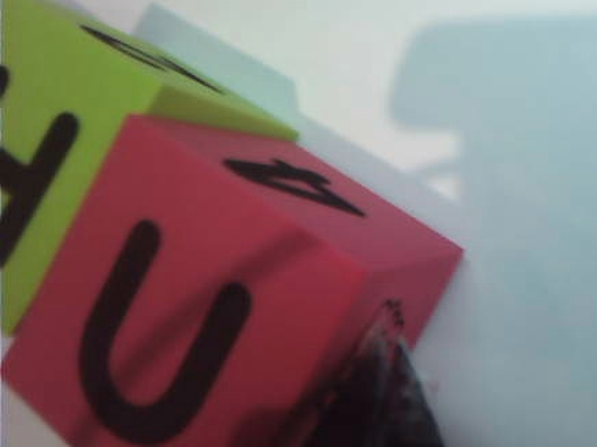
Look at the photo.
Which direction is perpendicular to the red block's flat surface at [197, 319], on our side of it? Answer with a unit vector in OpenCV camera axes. (-0.49, 0.00, -0.87)
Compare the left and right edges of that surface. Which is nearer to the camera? right
